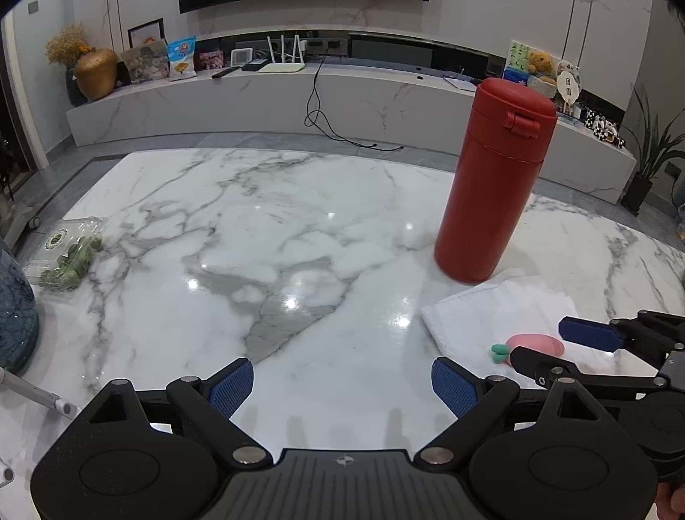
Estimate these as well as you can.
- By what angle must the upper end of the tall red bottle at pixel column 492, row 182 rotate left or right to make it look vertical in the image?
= Turn it 18° left.
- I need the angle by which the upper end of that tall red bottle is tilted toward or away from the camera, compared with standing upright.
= 1° toward the camera.
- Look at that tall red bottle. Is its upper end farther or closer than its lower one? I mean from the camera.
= Closer.
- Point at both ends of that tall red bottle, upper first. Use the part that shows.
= column 519, row 84 and column 456, row 280
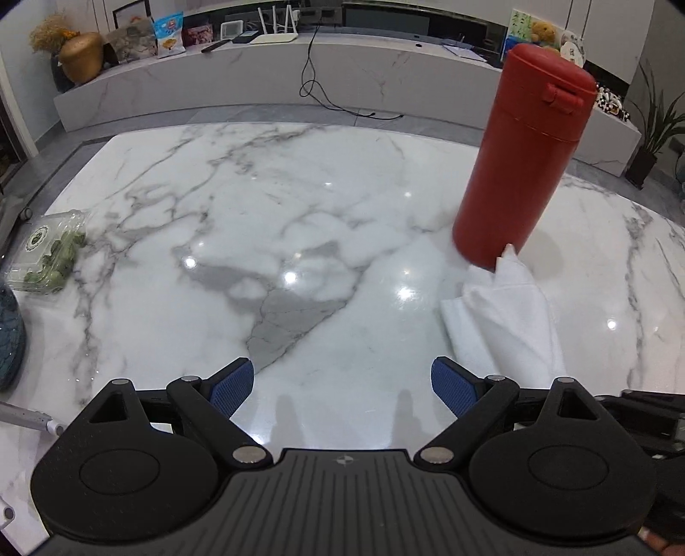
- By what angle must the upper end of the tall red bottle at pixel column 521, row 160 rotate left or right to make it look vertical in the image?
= Turn it 23° left.
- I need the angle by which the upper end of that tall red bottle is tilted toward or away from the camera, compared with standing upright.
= 1° toward the camera.
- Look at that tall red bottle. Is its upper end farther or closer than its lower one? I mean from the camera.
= Closer.
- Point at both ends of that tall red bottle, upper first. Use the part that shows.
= column 560, row 55 and column 472, row 263
